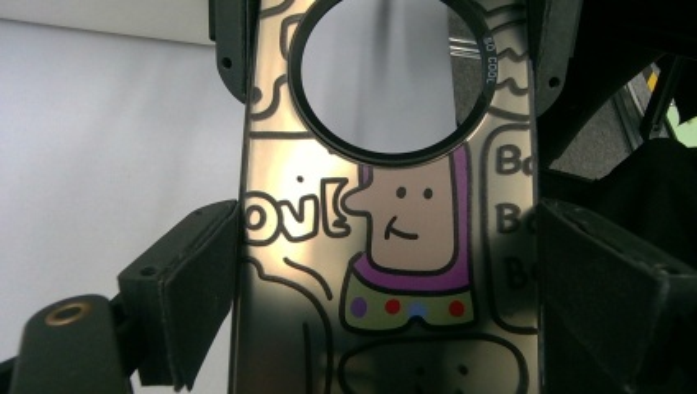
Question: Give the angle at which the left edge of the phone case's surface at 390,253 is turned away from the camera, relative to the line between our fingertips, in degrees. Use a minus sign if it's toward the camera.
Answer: 1

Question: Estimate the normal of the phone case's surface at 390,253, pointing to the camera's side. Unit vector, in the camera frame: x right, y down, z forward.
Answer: x=-0.02, y=-0.15, z=-0.99

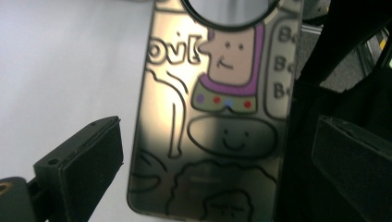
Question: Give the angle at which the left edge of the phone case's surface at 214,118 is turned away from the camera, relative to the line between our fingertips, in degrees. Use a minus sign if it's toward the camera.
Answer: 3

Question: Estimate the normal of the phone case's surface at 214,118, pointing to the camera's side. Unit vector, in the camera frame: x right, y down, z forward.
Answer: x=-0.05, y=-0.01, z=-1.00

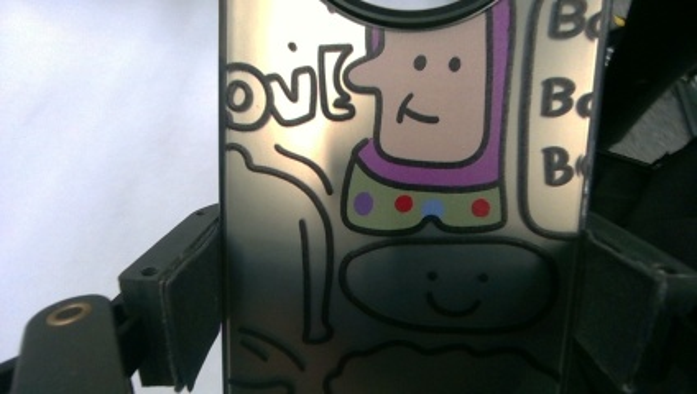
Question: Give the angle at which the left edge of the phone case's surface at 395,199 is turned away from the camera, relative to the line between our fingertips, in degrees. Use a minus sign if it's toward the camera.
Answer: 4

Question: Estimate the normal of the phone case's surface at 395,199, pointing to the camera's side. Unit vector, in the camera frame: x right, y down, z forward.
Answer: x=-0.07, y=0.12, z=-0.99

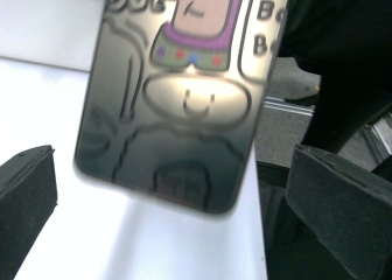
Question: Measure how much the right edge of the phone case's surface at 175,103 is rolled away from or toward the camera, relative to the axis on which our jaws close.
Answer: 9 deg toward

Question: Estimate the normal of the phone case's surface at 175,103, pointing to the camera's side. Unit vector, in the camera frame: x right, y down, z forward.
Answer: x=0.04, y=0.06, z=-1.00

